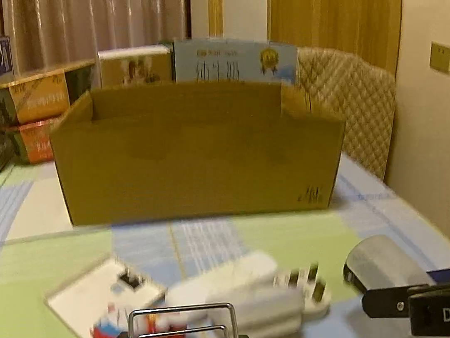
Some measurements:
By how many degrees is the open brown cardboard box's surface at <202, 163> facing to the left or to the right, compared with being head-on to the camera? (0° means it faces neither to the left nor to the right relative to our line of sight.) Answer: 9° to the right
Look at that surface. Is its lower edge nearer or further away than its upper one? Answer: Further away
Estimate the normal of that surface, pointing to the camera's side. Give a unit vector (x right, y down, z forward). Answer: (0.20, 0.45, -0.87)
